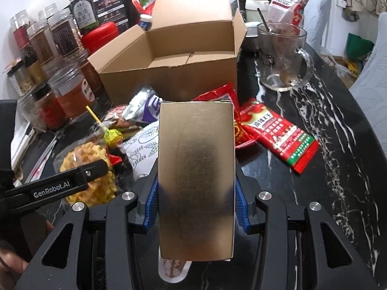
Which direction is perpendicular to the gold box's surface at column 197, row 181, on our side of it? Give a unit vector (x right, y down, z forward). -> (-0.06, -0.10, -0.99)
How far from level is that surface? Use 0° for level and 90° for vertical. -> 32 degrees
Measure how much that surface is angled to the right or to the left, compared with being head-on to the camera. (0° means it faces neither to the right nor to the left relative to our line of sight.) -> to the left by 2 degrees
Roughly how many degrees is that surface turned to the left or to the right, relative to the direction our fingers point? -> to the left by 3 degrees
